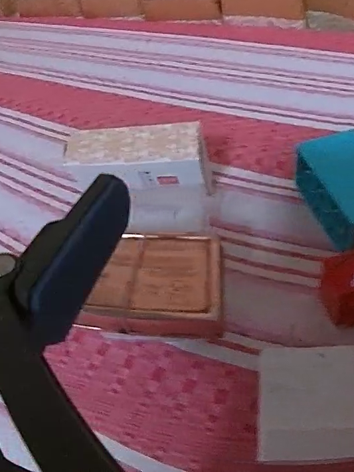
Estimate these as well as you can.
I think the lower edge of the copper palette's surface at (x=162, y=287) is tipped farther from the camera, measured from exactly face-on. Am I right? No
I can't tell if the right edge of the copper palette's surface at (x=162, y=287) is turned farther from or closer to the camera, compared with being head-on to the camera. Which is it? Closer
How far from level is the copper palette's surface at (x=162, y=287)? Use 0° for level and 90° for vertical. 3°
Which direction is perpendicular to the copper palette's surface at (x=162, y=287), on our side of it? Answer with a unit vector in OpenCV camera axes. x=-0.14, y=-0.59, z=-0.79
